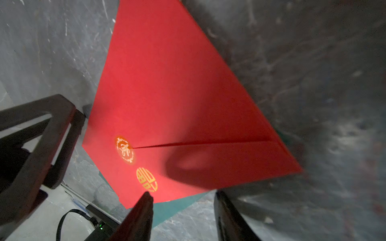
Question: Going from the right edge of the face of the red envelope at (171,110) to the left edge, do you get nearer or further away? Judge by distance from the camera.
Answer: further away

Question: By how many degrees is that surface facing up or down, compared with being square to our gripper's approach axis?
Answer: down by 2°

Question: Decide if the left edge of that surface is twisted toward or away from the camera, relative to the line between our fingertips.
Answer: away

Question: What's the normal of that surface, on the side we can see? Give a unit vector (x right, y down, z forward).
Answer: (-0.44, 0.41, -0.80)

